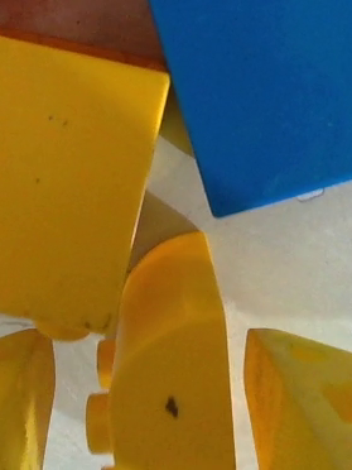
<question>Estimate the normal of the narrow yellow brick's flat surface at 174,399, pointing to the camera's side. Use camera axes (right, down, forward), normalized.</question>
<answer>(0.04, 0.31, -0.95)</answer>
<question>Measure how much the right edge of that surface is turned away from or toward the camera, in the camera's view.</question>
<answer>2 degrees away.</answer>
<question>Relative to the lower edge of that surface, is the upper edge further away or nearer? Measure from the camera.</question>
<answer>Nearer.</answer>
